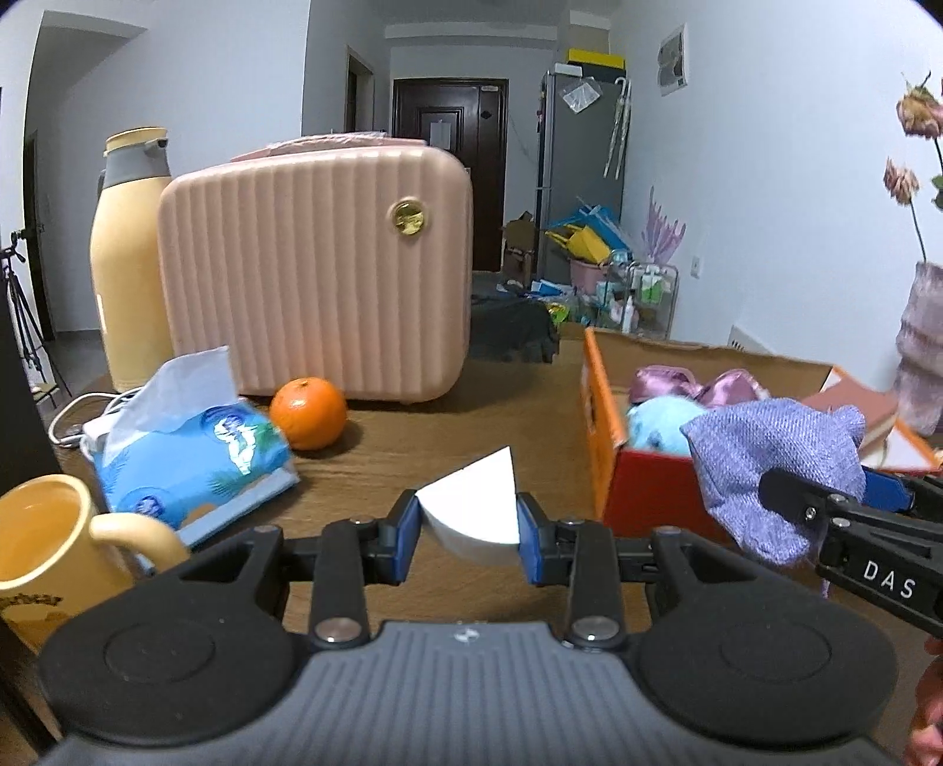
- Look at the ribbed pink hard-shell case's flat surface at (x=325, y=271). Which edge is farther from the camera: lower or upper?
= Lower
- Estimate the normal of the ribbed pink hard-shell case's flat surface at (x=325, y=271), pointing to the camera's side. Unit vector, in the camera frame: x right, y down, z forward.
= (0.00, 0.43, -0.90)
